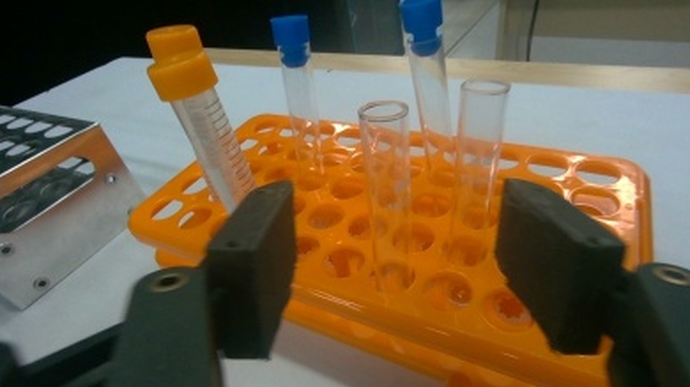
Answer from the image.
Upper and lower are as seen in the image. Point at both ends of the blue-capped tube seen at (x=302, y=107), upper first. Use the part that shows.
(x=288, y=16) and (x=314, y=188)
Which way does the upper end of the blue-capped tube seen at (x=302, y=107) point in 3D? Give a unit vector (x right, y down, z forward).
(-0.07, -0.80, -0.59)
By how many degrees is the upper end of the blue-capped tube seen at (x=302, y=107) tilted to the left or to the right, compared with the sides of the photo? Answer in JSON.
{"direction": "left", "degrees": 9}
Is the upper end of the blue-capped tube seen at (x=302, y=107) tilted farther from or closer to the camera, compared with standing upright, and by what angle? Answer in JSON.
{"direction": "farther", "degrees": 1}
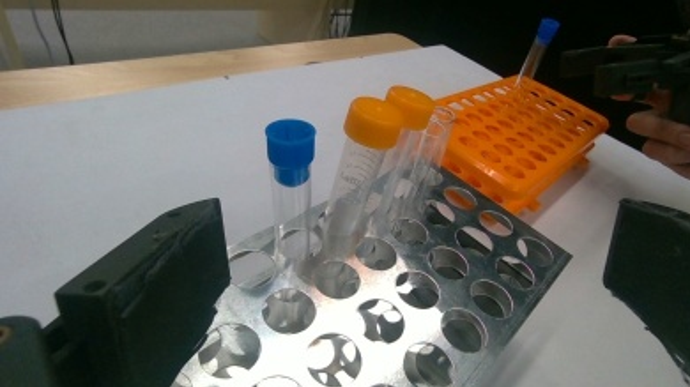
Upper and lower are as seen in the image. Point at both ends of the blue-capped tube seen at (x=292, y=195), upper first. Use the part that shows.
(x=289, y=119) and (x=294, y=270)
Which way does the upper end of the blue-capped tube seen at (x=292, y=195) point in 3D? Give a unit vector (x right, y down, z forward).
(0.08, -0.68, -0.73)
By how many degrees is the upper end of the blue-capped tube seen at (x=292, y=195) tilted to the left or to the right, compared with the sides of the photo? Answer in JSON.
{"direction": "left", "degrees": 2}
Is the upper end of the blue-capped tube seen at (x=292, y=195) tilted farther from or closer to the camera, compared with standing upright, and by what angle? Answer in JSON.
{"direction": "closer", "degrees": 6}
